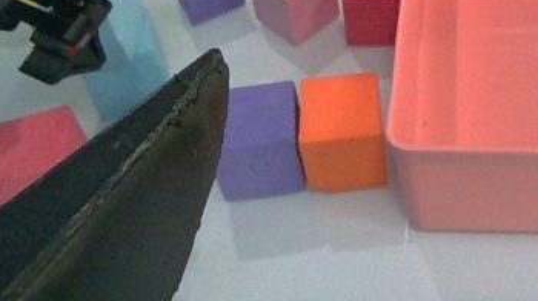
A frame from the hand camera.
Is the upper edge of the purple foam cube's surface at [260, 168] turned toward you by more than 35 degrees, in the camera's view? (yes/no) yes
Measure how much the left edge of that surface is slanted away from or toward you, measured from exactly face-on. 1 degree away
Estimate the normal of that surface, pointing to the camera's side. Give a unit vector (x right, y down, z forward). x=0.00, y=0.79, z=-0.61
